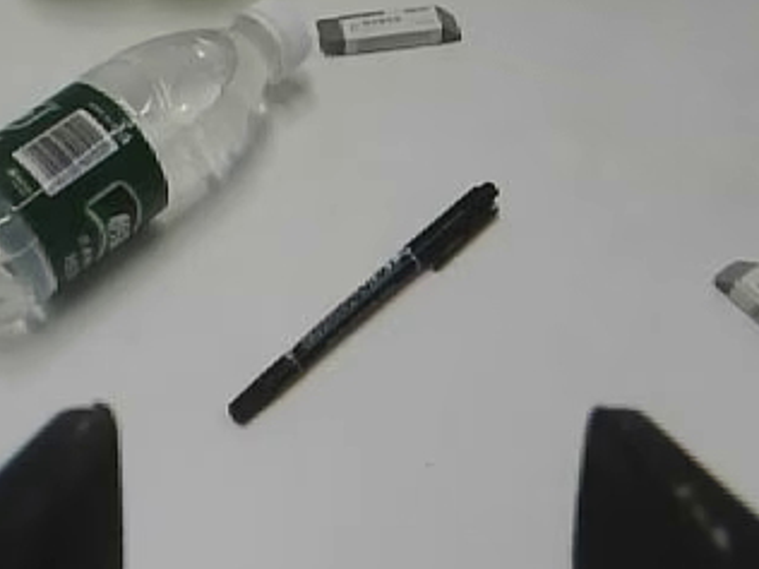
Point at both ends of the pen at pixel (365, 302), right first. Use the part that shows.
(497, 189) and (231, 416)
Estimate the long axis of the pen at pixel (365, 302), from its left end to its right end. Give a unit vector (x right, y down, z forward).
(0.68, -0.58, 0.45)
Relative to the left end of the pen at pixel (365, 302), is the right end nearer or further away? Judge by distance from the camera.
Further away
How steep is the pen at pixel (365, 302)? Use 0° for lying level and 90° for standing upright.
1°
